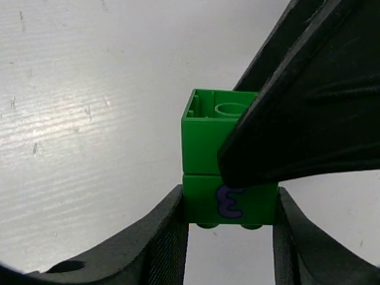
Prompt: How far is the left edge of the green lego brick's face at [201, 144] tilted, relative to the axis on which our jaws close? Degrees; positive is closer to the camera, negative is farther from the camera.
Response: 2

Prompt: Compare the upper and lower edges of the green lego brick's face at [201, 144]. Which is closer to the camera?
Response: Upper

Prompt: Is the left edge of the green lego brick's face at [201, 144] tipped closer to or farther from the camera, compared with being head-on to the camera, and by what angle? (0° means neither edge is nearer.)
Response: Farther by 5°

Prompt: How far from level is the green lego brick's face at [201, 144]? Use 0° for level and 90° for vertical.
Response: 33°

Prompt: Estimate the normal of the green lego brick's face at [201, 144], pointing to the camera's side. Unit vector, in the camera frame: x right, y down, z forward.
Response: x=-0.10, y=0.48, z=-0.87

